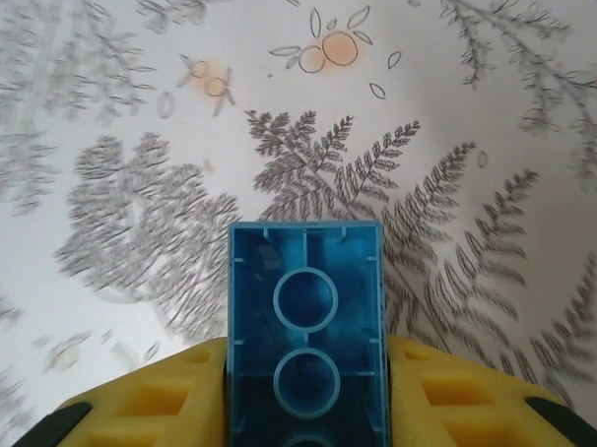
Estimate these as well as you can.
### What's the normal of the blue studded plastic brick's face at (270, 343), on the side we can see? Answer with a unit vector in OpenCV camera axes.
[-0.03, -0.17, -0.98]

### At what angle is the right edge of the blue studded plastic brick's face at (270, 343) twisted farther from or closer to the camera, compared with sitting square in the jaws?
1 degree closer

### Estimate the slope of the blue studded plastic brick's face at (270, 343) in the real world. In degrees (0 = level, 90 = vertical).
3 degrees

